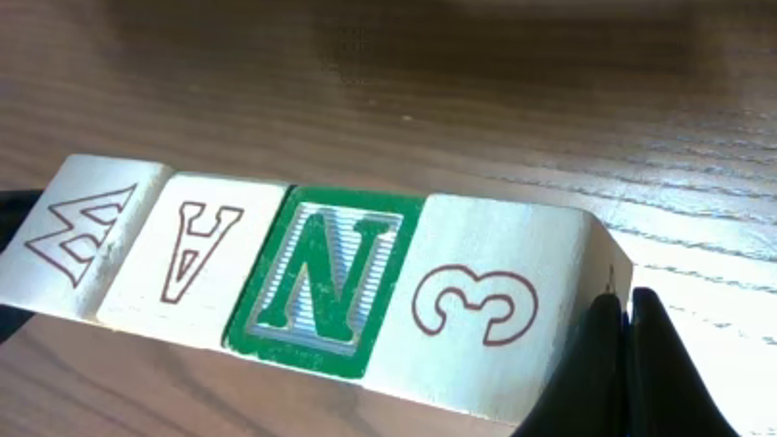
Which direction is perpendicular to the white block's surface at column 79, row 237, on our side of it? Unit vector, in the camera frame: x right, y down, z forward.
[-0.55, -0.28, -0.78]
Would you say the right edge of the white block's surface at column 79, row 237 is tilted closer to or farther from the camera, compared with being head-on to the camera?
Closer to the camera.
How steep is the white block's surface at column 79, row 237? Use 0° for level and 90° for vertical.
32 degrees.
